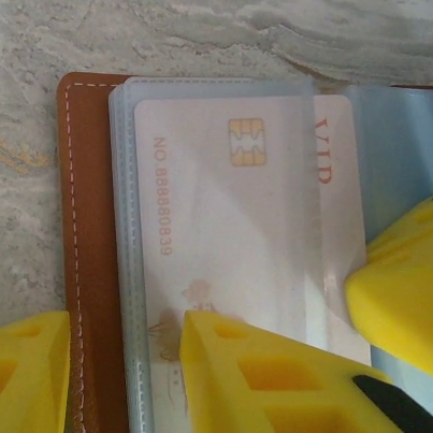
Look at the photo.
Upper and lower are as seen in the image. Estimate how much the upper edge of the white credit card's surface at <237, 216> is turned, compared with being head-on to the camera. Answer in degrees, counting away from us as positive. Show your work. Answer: Normal (right, down, forward): (0.38, -0.06, -0.92)
Result: 4
